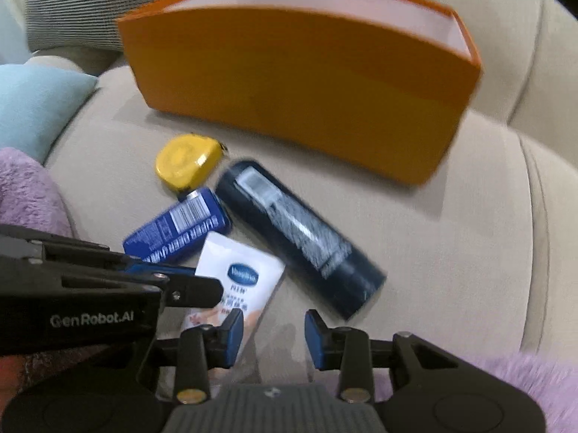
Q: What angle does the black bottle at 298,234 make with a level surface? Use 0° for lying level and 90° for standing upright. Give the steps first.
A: Ends: right 368,300; left 226,169
Axis, left to right (right, down, forward): x=0.71, y=0.64, z=-0.29
Up: x=-0.06, y=-0.45, z=-0.89
Result: 4°
